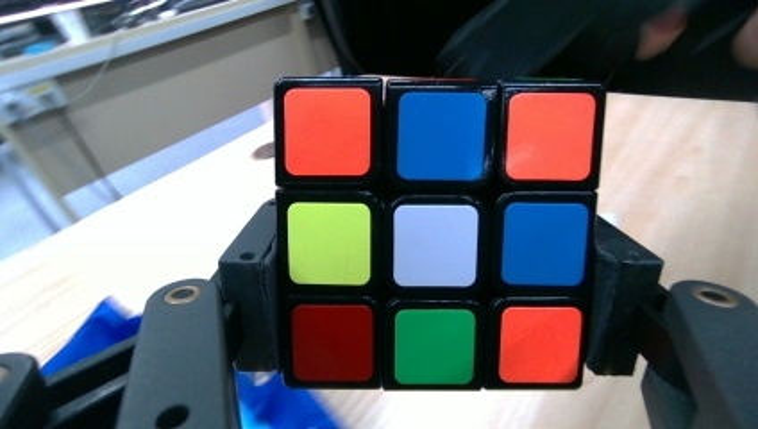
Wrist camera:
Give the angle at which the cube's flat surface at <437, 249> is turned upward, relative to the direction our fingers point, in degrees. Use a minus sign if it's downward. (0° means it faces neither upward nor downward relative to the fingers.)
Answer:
12
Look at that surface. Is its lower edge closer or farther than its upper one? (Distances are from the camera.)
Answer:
Farther
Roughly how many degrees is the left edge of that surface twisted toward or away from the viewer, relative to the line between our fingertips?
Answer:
Away from the viewer by 2°
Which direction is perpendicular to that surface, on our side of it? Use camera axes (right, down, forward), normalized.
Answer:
(-0.04, 0.09, -1.00)
